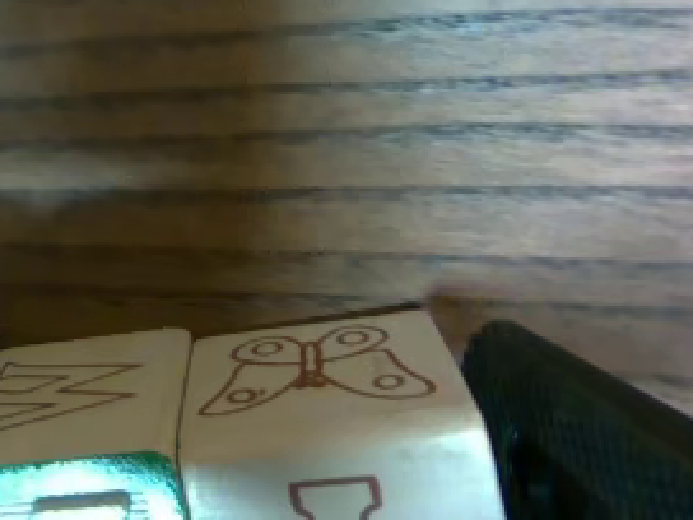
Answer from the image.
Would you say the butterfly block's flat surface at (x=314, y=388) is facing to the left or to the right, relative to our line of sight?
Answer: to the left
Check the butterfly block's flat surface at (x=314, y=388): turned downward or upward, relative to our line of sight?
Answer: upward
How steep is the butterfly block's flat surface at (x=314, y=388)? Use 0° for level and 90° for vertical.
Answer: 85 deg
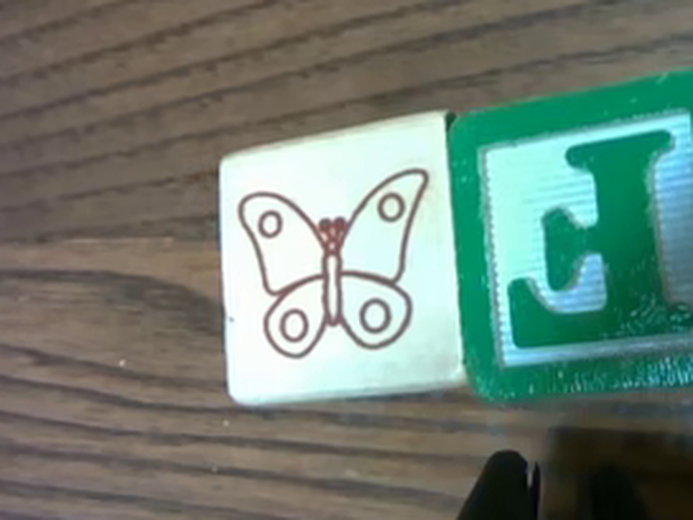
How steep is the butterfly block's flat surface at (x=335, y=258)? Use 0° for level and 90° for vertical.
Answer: 1 deg
